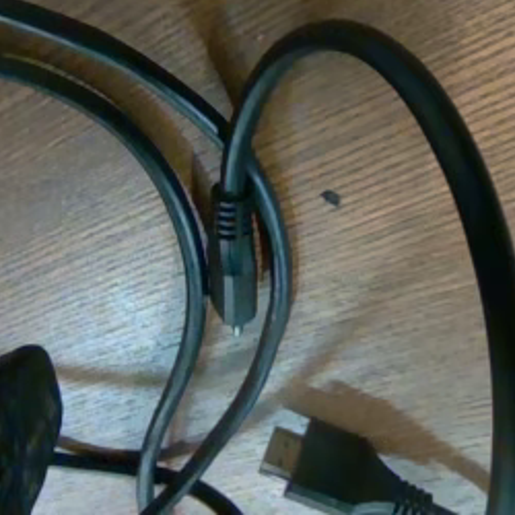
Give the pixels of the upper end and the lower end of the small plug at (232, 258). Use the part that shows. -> (229, 185) and (236, 332)
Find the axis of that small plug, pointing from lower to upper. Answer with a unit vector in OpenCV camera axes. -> (-0.04, -0.81, -0.59)
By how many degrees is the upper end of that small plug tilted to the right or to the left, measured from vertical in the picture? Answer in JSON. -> {"direction": "left", "degrees": 3}
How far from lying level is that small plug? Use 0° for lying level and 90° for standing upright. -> 2°
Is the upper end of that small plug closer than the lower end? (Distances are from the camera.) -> yes
